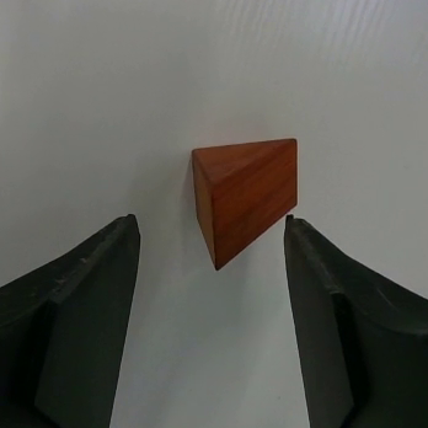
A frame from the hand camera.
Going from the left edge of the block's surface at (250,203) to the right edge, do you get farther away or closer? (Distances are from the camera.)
Farther away.

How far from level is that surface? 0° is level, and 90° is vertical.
33°.

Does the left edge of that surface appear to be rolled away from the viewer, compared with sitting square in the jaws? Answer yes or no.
No.

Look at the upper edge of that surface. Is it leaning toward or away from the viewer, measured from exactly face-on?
Toward.

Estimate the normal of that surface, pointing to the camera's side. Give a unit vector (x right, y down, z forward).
x=0.68, y=0.23, z=-0.69

